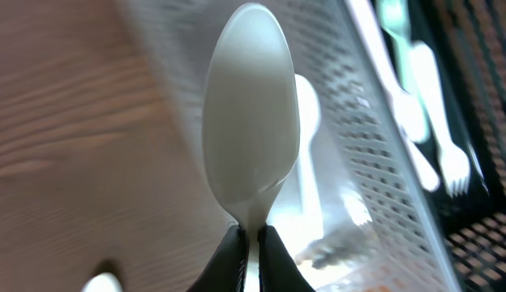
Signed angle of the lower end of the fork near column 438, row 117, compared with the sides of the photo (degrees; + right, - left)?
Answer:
17
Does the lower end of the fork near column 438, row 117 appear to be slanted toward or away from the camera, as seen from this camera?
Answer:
away from the camera
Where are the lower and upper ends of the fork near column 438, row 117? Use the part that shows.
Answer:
column 462, row 195 and column 415, row 42
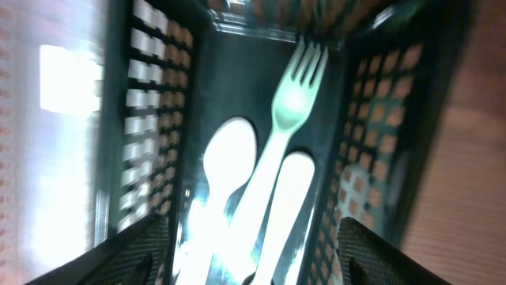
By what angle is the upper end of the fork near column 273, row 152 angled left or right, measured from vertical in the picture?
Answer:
right by 22 deg
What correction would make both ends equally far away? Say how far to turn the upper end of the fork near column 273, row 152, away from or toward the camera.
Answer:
turn it away from the camera by 13 deg
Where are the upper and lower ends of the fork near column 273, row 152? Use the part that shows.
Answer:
column 316, row 43 and column 230, row 262
